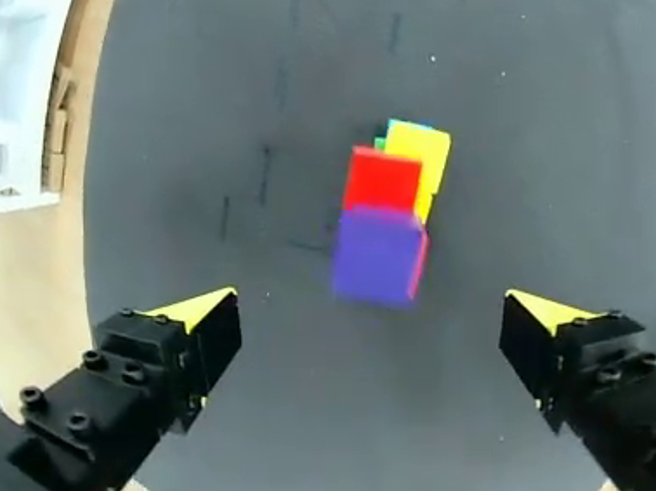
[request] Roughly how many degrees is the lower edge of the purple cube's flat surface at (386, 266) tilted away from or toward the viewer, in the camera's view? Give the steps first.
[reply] Normal (right, down, forward): x=-0.22, y=0.32, z=-0.92
Result: Away by 22 degrees.
